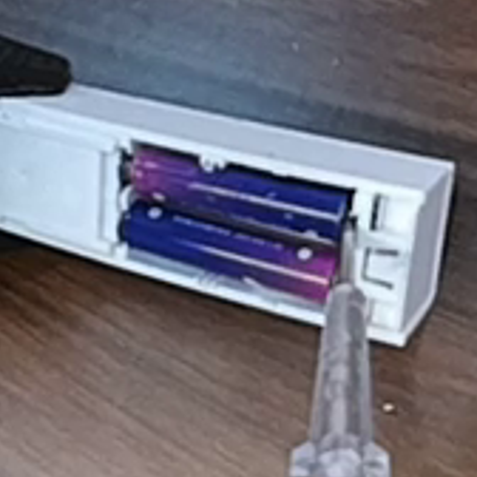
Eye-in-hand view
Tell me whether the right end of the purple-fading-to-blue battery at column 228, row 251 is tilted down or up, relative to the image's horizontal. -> Down
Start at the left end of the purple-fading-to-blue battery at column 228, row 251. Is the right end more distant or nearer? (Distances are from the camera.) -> Nearer
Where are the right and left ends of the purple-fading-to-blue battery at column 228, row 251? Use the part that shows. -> column 334, row 279 and column 121, row 221
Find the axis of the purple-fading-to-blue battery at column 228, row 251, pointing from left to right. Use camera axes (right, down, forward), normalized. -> [0.90, 0.24, -0.38]
